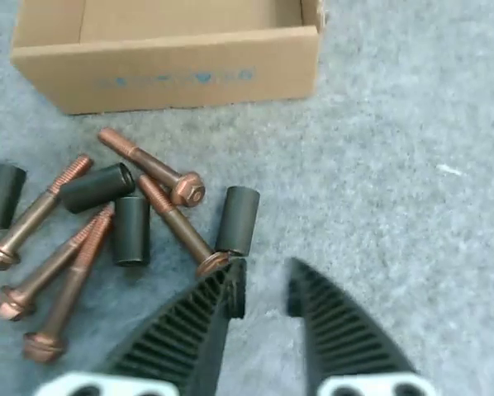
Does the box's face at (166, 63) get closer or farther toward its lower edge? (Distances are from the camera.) Farther.
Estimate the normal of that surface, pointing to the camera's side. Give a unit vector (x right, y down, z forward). [0.03, 0.94, -0.34]
